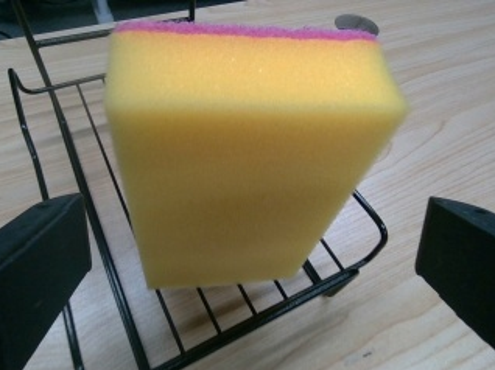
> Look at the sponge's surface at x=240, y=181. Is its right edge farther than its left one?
yep
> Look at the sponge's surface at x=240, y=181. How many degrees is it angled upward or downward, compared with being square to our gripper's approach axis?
35° downward
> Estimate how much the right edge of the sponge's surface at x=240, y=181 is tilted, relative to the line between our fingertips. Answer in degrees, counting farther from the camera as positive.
6
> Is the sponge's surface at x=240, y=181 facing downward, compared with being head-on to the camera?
yep
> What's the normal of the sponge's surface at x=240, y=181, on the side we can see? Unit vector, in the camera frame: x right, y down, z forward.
[0.15, 0.80, -0.58]
